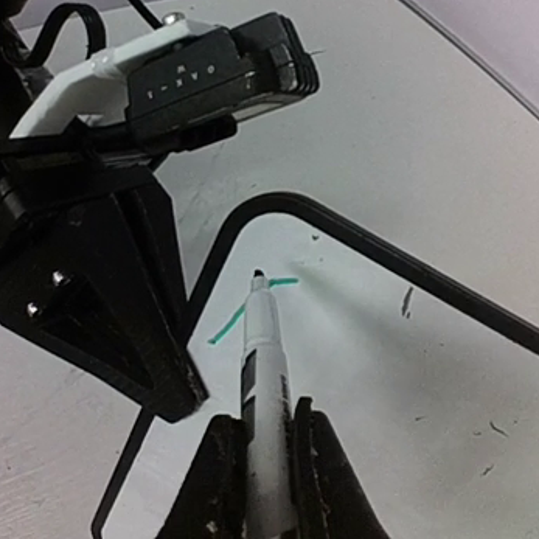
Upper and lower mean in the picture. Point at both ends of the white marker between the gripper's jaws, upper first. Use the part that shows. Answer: (262, 270) and (272, 538)
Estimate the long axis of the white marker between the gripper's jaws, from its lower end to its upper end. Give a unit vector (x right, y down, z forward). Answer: (-0.03, -0.50, 0.87)
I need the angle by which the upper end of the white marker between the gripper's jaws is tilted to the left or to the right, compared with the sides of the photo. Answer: 2 deg to the left
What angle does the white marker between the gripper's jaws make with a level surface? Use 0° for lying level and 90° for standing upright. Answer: 28 deg
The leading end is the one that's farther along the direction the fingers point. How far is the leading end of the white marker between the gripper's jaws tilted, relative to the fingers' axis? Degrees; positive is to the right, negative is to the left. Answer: -1
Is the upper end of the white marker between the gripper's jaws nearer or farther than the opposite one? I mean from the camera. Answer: farther
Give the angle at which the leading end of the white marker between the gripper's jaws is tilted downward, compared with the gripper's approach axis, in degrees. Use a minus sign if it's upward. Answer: 8
